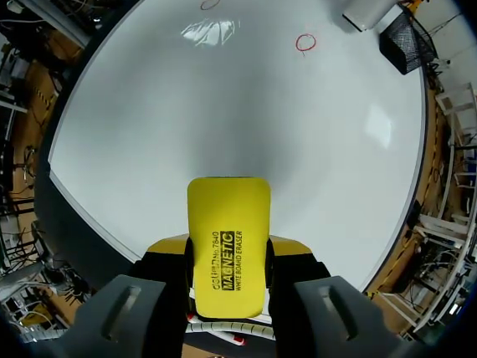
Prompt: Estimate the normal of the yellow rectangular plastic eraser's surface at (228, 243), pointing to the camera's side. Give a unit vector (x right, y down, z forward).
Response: x=0.06, y=-0.03, z=-1.00

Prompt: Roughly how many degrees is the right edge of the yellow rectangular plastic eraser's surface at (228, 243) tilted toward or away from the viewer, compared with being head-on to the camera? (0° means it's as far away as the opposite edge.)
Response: 0°.

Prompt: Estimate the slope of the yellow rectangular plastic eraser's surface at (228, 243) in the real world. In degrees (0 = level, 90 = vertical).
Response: 7°.

